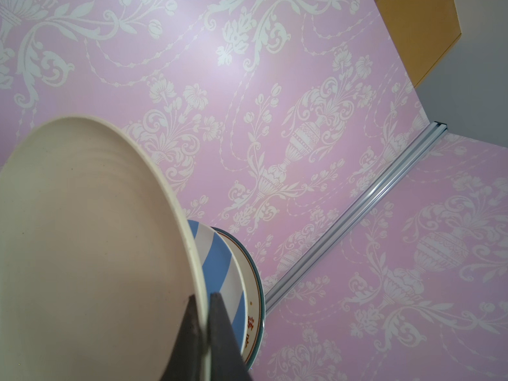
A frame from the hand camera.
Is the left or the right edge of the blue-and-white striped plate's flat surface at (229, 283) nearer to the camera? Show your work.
Normal (right, down, forward): x=-0.49, y=-0.28, z=-0.82
Result: right
